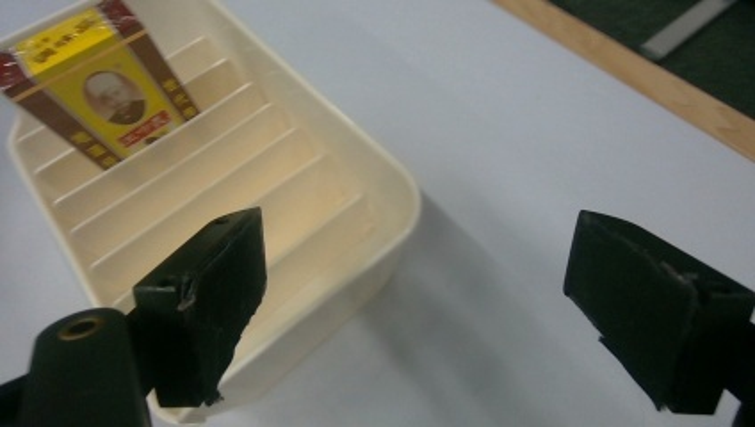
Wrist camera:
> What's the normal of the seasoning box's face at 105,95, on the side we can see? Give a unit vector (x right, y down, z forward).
[0.66, 0.69, -0.30]
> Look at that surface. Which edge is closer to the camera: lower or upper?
the upper edge
